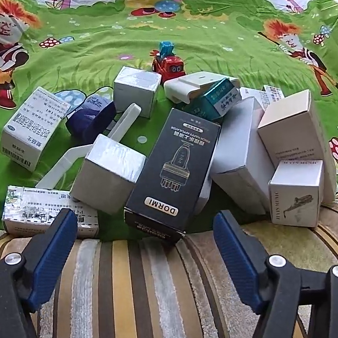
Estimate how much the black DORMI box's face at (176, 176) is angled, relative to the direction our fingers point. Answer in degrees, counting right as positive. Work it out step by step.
Normal (right, down, forward): [0.14, -0.41, -0.90]
Fingers: [-0.11, -0.34, 0.93]
Result: 3
